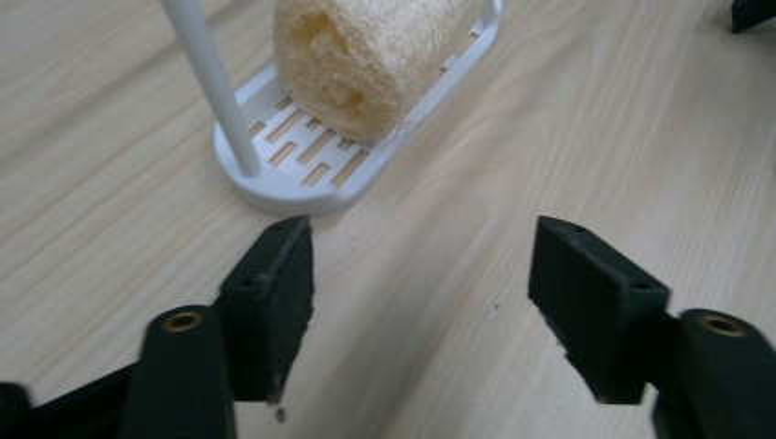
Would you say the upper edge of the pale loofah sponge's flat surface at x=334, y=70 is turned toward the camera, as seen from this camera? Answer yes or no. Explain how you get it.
Normal (right, down, forward): (-0.51, 0.69, -0.51)
Result: yes
